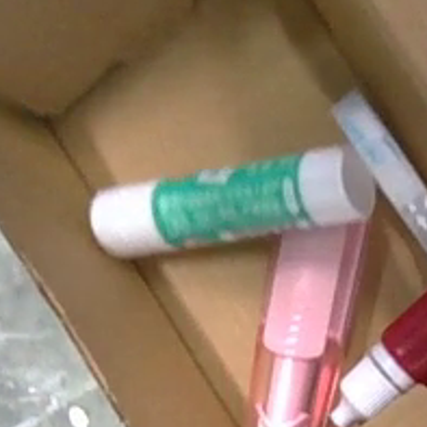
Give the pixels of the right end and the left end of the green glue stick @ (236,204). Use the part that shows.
(373,180) and (91,229)

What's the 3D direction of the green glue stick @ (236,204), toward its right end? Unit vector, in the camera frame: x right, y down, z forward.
x=0.82, y=-0.16, z=-0.55

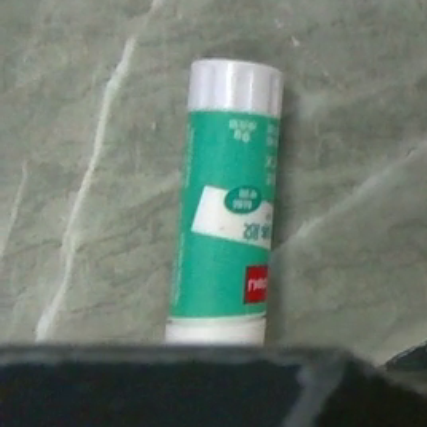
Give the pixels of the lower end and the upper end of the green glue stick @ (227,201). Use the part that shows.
(214,346) and (241,61)

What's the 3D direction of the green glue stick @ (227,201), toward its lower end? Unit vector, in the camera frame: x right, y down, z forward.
x=-0.06, y=1.00, z=-0.02

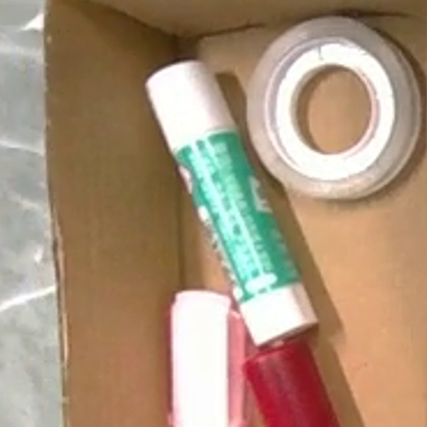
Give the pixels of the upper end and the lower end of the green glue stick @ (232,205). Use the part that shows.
(173,65) and (287,336)

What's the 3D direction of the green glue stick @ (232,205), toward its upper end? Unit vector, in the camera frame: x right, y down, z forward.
x=-0.36, y=-0.92, z=0.14

